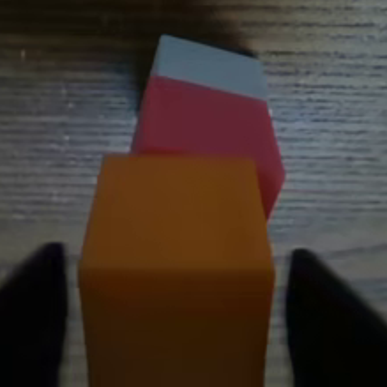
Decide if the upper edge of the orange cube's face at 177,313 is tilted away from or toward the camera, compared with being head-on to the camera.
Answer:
Toward the camera
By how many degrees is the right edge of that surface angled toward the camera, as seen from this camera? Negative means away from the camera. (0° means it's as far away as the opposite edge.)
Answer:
-1
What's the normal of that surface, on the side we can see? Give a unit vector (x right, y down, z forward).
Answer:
x=0.04, y=0.48, z=-0.88
